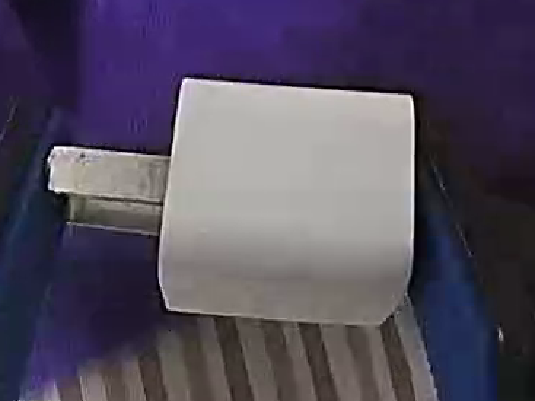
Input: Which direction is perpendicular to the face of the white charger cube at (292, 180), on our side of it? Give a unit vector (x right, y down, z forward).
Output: x=0.03, y=-0.24, z=-0.97
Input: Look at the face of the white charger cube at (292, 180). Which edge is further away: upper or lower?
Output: Upper.
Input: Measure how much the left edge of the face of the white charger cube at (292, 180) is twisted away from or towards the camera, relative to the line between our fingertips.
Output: Away by 2 degrees.
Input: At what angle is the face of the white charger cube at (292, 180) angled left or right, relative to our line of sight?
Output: Right by 3 degrees.
